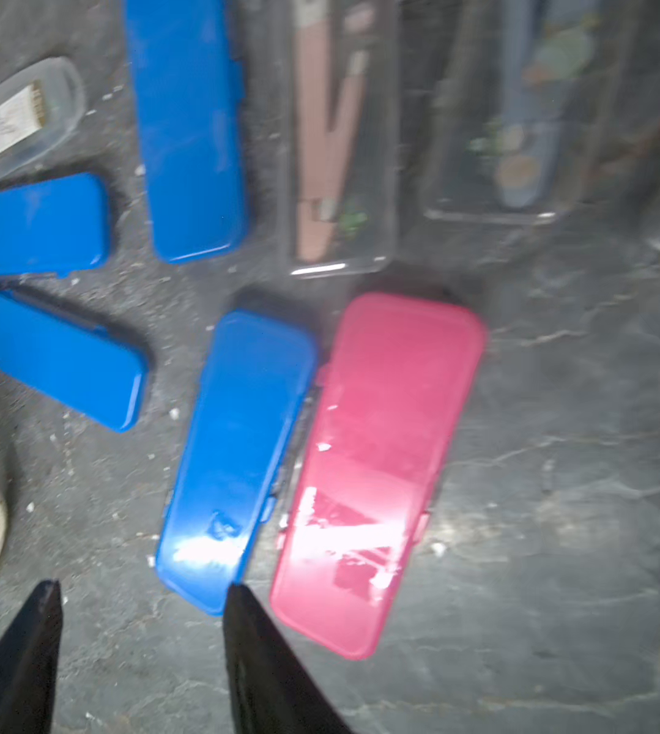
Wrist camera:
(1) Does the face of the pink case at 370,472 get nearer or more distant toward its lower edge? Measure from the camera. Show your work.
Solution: Normal (right, down, forward): (-0.21, 0.12, -0.97)
Result: More distant.
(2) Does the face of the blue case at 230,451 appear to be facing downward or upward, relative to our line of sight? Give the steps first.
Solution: Normal (right, down, forward): (-0.11, 0.16, -0.98)
Result: Down.
